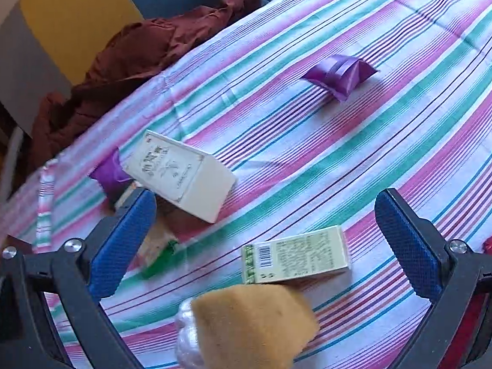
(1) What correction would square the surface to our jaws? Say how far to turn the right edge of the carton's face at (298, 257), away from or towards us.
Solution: Turn it 22° away from us.
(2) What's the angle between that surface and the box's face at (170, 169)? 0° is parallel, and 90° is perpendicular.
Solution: 2°.
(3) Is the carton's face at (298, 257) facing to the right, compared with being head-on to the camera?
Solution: No.
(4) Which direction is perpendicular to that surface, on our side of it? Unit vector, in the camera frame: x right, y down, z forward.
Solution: x=-0.42, y=-0.38, z=-0.83
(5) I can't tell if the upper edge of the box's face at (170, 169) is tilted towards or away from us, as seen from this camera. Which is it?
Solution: Away from us.
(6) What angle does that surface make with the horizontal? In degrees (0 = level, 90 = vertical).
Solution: 1°.
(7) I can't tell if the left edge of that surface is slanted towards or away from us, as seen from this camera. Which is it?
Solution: Away from us.
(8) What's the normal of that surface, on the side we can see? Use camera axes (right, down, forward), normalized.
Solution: x=-0.41, y=-0.35, z=-0.84
